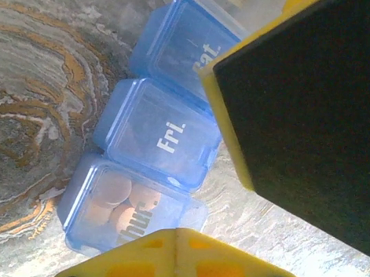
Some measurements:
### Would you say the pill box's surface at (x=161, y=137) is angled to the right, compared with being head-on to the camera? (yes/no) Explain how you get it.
Normal (right, down, forward): [0.53, 0.18, -0.83]
Result: Yes.

